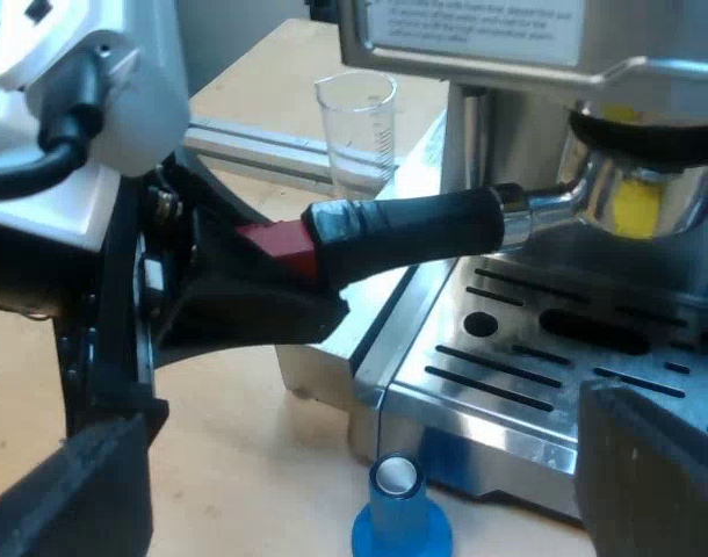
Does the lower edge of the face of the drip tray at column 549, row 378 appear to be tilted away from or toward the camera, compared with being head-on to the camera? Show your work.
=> Normal (right, down, forward): [-0.09, -0.72, -0.69]
Result: toward the camera
